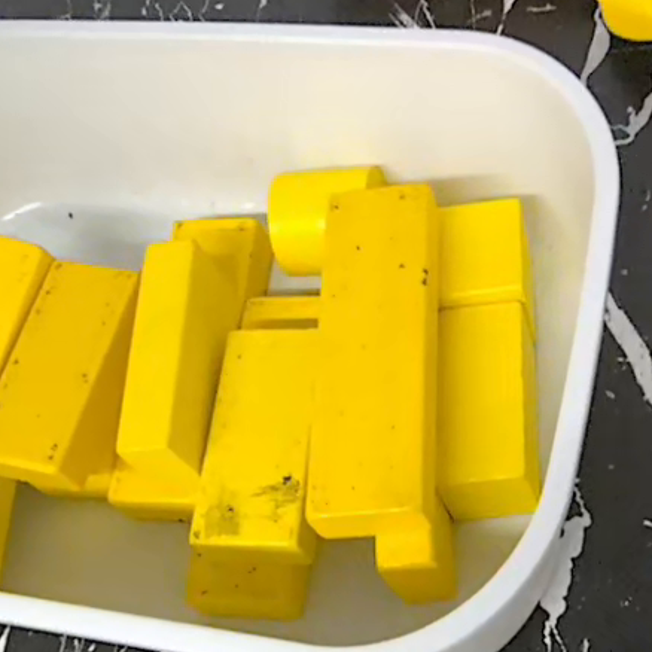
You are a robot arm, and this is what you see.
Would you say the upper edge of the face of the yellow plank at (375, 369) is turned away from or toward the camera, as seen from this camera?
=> Away.
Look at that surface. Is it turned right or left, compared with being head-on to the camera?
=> Left.
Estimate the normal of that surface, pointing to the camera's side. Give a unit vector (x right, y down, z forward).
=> (-0.32, -0.51, -0.80)
